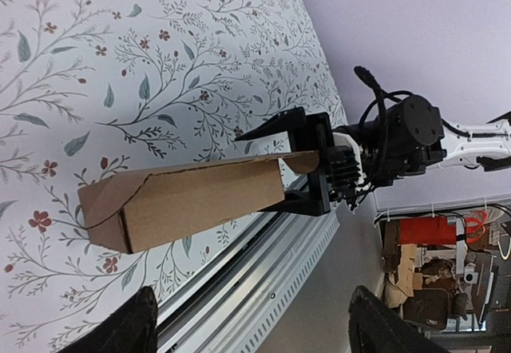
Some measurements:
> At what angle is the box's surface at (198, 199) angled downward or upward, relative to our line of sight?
2 degrees up.
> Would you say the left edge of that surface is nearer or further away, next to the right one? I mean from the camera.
Nearer.
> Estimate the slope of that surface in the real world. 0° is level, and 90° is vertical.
2 degrees.
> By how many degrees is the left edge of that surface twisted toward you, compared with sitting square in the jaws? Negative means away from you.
50
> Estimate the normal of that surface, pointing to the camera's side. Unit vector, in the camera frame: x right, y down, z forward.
(0.77, -0.09, -0.64)
